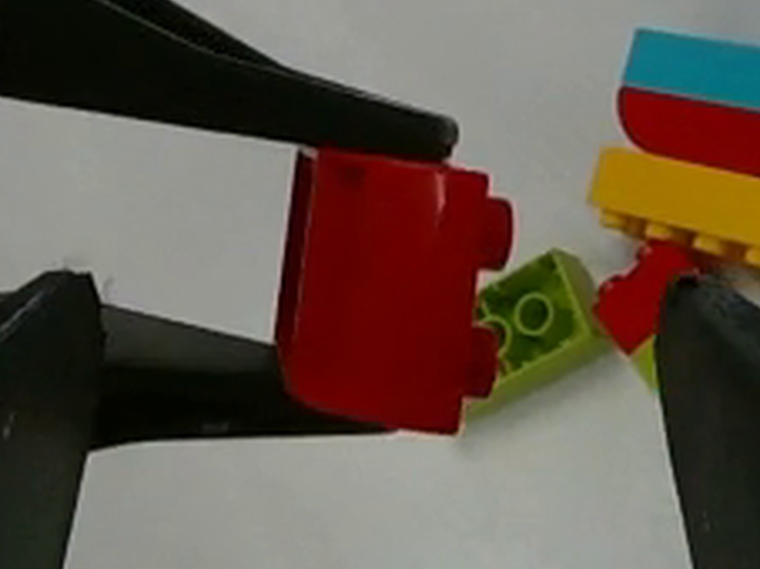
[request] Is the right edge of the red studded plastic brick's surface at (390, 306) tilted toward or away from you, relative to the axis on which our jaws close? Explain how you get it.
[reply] Normal (right, down, forward): x=-0.20, y=0.03, z=-0.98
Line between the fingertips: x=1.00, y=0.00, z=-0.01
Result: toward me
